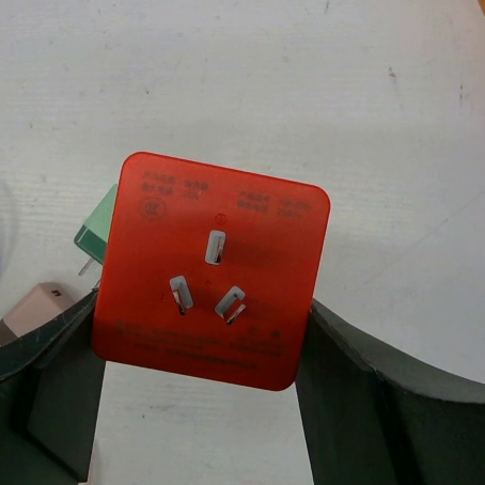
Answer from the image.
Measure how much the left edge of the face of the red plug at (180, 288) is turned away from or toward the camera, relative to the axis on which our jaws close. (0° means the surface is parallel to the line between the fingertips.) 1° toward the camera.
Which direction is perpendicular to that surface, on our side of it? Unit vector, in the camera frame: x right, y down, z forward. [0.11, 0.06, -0.99]
